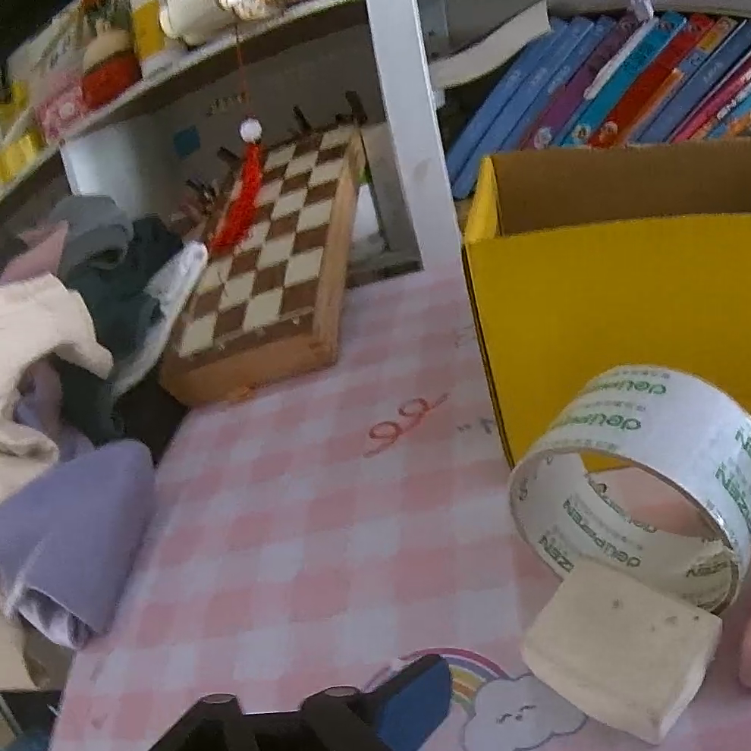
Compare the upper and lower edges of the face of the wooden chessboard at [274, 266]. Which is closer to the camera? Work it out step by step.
Normal (right, down, forward): (-0.35, -0.53, -0.77)
Result: lower
